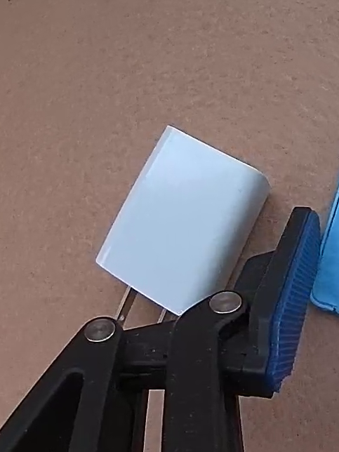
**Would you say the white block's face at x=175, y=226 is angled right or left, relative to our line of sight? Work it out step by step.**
Normal (right, down, forward): (-0.33, -0.19, -0.93)
Result: left

